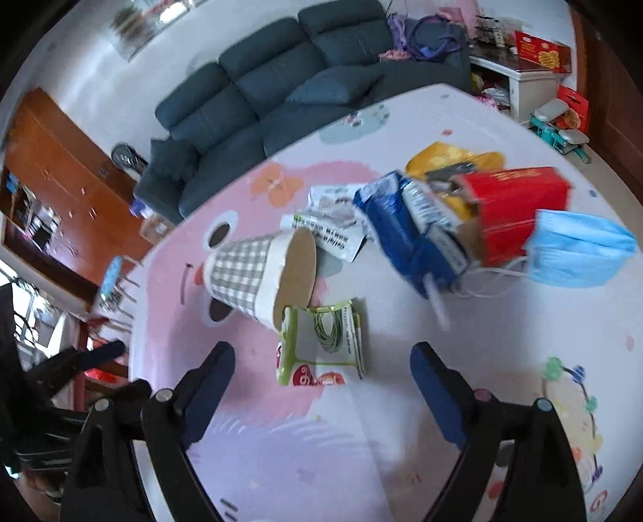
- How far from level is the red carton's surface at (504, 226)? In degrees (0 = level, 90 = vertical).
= 68 degrees
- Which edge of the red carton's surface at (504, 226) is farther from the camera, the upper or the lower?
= Lower
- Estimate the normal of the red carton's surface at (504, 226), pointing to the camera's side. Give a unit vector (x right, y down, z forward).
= (-0.27, 0.62, -0.74)
